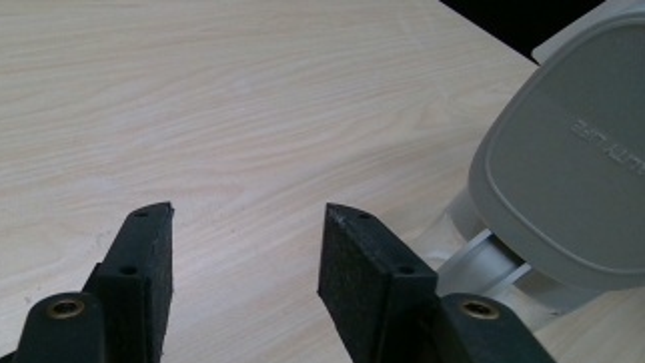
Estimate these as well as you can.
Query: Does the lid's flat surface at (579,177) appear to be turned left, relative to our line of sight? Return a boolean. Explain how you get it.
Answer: Normal (right, down, forward): x=-0.63, y=0.23, z=-0.74
Result: true
